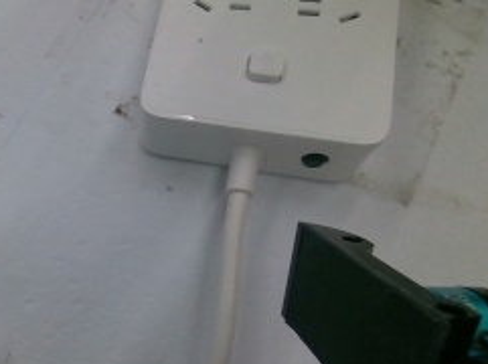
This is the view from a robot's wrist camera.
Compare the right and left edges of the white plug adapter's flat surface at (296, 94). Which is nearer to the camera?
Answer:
Left.
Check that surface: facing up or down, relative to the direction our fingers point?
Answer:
Up.
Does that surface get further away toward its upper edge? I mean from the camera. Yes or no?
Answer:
Yes.
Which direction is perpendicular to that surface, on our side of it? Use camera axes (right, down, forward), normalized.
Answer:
[0.19, -0.43, -0.89]
